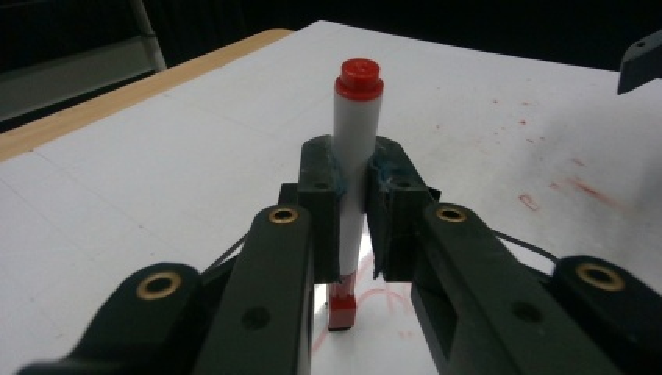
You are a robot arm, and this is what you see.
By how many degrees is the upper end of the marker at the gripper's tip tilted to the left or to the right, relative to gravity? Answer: 2 degrees to the right
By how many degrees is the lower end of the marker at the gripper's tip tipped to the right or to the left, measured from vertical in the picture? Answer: 4 degrees to the left
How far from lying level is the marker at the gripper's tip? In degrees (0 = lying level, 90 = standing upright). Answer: 80 degrees
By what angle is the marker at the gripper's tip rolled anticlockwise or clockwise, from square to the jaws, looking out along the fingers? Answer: 1 degree clockwise
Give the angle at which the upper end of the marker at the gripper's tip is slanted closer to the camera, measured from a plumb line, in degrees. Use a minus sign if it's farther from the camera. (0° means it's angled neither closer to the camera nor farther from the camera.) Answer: -10
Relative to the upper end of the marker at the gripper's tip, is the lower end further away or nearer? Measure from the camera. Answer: further away
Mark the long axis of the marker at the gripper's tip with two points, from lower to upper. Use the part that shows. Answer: (343,330) and (360,58)
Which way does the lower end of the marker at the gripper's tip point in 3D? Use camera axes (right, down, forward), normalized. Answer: (-0.02, 0.85, 0.53)
